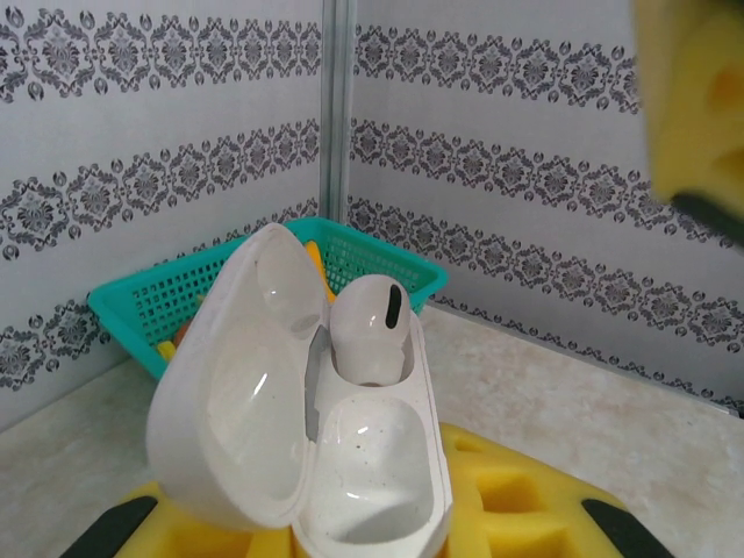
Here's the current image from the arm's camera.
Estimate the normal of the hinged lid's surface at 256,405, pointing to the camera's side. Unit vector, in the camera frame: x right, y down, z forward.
(0.83, -0.45, -0.32)
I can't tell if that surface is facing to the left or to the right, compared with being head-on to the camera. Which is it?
Right.
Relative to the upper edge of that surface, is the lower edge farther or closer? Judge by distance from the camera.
Closer.
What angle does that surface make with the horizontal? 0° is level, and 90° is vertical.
53°.
